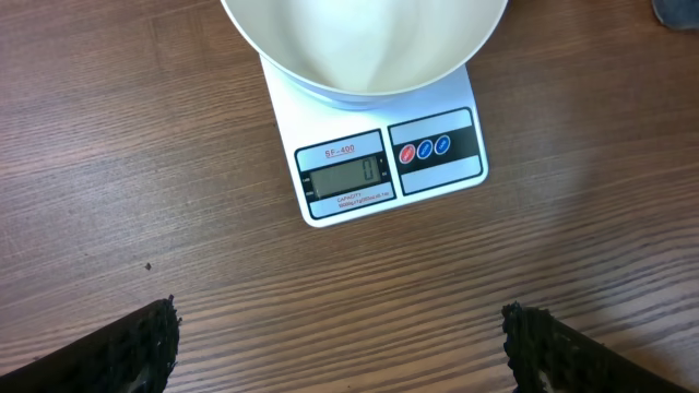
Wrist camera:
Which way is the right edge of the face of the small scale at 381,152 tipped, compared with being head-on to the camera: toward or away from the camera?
away
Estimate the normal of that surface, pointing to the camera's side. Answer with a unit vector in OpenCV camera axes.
x=0.11, y=0.09, z=-0.99
